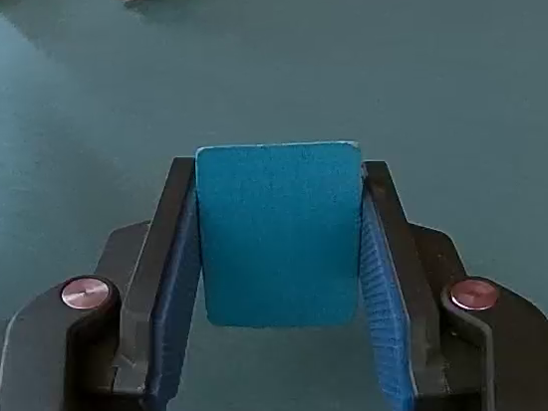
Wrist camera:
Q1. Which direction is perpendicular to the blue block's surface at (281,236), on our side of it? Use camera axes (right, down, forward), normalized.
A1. (-0.02, 0.39, -0.92)

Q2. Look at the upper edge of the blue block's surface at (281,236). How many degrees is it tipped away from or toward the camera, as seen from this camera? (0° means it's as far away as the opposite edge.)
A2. 26° toward the camera

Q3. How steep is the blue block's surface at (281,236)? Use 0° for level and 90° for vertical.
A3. 52°

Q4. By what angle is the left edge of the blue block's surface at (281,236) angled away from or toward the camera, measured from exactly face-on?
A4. 0°

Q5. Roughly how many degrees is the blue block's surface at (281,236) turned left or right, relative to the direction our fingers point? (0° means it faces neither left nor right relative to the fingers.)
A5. 1° left

